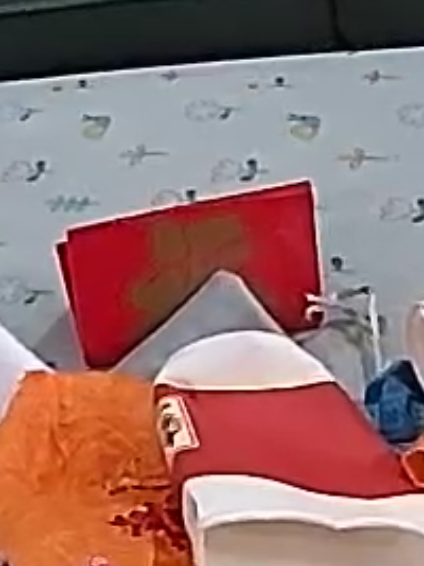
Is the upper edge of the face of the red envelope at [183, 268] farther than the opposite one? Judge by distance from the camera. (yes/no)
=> no
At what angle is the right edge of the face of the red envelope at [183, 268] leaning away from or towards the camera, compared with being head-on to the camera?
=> away by 1 deg
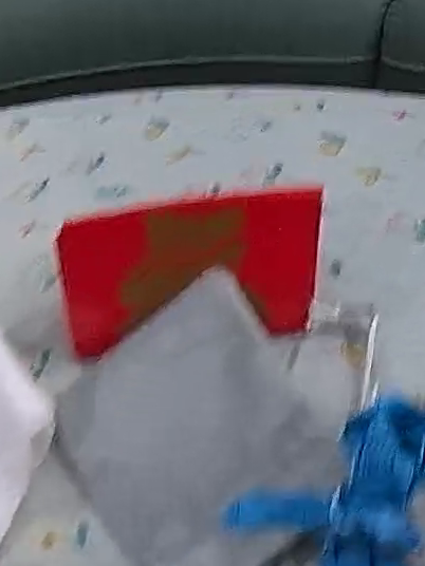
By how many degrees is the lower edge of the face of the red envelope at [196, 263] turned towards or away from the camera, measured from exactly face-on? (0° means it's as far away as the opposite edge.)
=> away by 13 deg
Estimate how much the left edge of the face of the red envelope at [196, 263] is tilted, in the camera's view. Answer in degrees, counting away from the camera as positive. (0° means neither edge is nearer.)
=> 5
